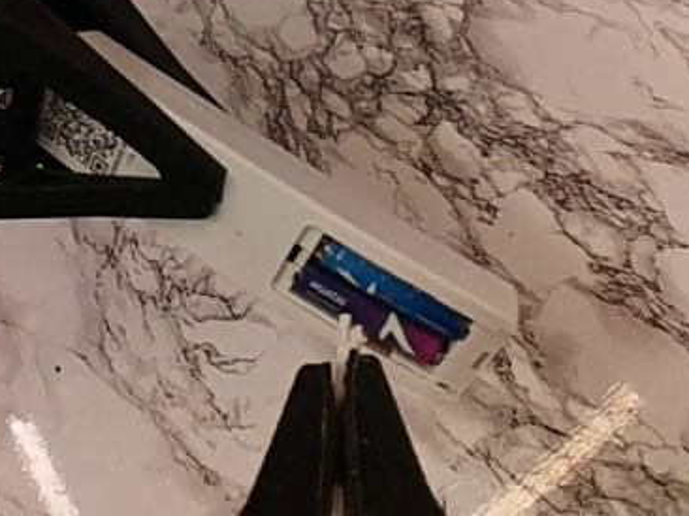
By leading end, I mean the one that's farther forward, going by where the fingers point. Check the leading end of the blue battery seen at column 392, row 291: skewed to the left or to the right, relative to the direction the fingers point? left
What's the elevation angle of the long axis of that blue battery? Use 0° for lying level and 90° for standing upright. 21°
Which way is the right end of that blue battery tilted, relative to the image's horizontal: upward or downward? down
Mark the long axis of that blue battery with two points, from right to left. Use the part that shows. column 467, row 334 and column 319, row 247
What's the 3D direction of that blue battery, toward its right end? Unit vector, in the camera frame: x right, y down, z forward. x=0.85, y=0.52, z=0.06
